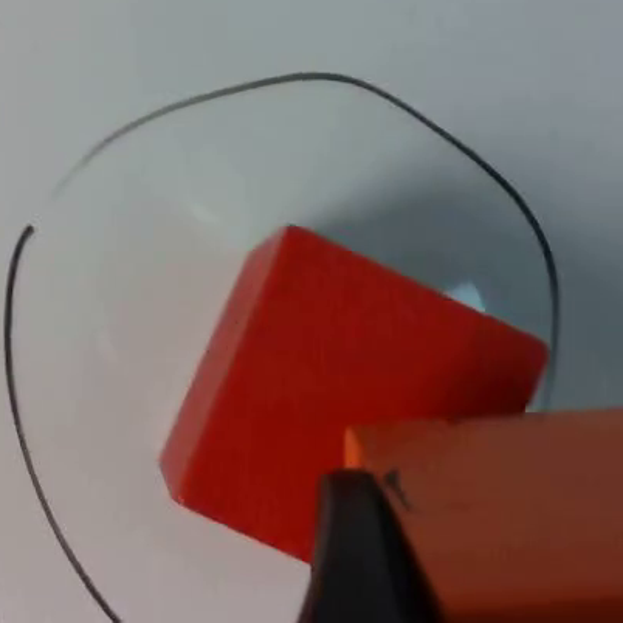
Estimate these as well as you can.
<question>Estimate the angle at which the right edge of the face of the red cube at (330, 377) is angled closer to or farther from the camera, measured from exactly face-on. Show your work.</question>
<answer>Normal (right, down, forward): (0.18, -0.06, -0.98)
Result: Farther by 11°.</answer>
